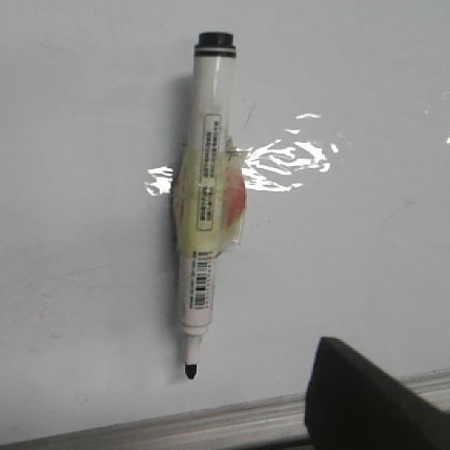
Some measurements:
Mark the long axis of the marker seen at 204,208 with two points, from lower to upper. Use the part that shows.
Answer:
193,379 and 216,32
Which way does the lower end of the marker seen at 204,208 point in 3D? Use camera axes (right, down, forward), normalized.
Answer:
(-0.07, 0.98, 0.20)
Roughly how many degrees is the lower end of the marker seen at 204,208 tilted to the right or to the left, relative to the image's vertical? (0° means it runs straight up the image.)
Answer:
To the left by 4°.
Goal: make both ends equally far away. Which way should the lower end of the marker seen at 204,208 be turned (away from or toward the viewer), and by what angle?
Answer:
Turn it toward the viewer by 11°.
